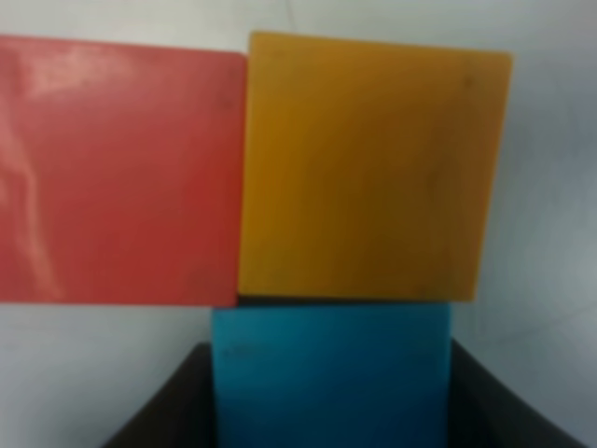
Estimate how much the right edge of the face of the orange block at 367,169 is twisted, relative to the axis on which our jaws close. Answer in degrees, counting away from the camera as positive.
1
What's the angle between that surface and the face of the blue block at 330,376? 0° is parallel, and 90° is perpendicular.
3 deg
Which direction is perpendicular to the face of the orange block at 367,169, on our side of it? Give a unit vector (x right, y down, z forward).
[0.05, 0.19, -0.98]
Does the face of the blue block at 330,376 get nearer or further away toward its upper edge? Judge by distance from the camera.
nearer
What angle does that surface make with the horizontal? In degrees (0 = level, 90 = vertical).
4 deg
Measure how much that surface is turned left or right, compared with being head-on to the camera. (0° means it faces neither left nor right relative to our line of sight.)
right by 8 deg
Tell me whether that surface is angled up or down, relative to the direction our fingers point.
up
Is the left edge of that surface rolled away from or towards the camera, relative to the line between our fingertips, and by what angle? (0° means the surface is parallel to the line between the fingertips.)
towards by 2 deg
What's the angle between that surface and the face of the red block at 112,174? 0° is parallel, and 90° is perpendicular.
3 deg
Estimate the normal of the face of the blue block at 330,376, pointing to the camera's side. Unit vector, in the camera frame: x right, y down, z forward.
[0.07, 0.14, -0.99]
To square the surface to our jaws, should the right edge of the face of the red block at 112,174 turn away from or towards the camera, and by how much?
turn it towards the camera by 1 deg
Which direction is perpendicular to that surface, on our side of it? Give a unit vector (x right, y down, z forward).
[0.04, 0.19, -0.98]
